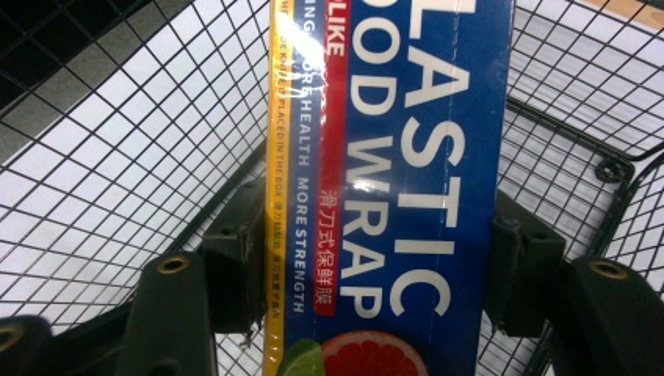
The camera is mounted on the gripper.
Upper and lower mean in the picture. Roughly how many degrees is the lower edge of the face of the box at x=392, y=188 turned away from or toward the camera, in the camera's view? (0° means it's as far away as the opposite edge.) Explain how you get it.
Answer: Normal (right, down, forward): [-0.01, 0.09, -1.00]
Result: 5° away from the camera
